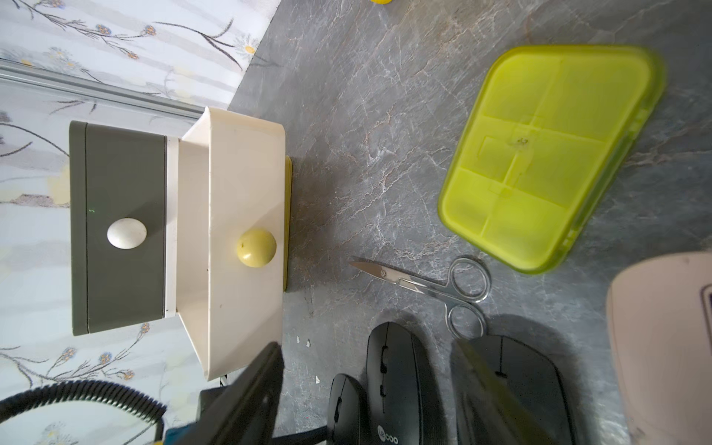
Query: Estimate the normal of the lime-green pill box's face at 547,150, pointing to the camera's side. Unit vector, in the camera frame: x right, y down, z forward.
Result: [-0.78, 0.05, -0.62]
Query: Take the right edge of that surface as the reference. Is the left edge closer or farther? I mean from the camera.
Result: Farther
